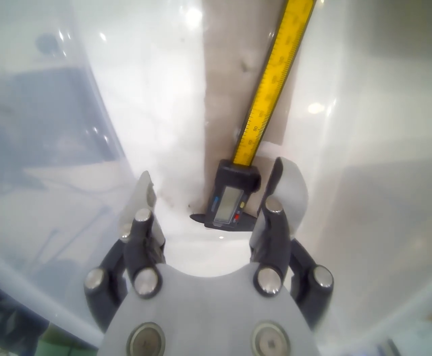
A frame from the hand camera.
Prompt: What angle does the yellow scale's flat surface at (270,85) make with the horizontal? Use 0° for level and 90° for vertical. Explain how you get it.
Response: Normal (right, down, forward): (-0.09, 0.49, -0.87)
Up: (-0.04, 0.55, -0.84)
Result: 5°

